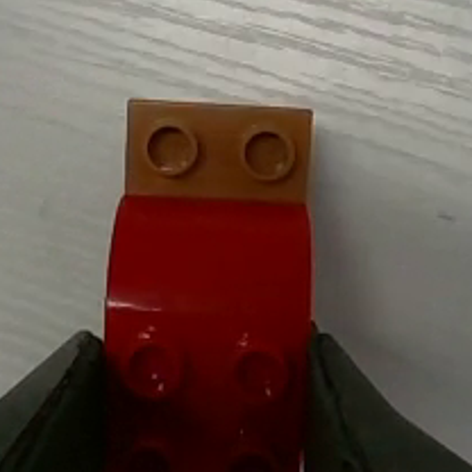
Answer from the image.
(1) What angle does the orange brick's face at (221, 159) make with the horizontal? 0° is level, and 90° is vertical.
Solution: 6°
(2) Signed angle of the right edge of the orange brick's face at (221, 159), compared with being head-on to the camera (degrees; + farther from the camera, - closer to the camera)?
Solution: -1
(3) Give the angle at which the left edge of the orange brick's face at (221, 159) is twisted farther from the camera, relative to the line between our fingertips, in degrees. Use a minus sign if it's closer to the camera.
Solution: 0
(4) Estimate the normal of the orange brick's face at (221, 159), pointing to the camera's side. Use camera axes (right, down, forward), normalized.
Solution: (-0.01, 0.06, -1.00)
